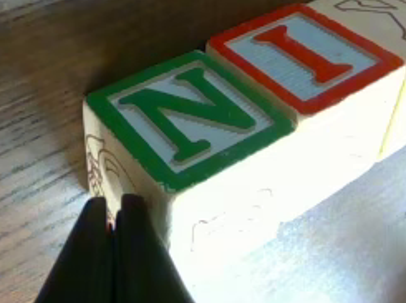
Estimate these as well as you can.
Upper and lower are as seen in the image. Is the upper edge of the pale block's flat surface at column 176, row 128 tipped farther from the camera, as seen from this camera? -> yes
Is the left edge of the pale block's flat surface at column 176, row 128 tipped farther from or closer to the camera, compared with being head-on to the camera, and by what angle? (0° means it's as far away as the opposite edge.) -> 2 deg closer
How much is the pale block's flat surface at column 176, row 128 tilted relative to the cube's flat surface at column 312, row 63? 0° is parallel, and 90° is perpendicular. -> 3 deg
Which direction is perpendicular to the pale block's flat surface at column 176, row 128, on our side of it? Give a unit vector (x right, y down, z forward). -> (0.05, -0.64, -0.77)
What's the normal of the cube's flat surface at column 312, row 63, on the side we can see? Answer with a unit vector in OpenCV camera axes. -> (0.10, -0.64, -0.76)
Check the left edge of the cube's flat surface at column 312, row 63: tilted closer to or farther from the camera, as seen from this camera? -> closer
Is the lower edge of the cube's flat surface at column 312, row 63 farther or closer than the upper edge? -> closer
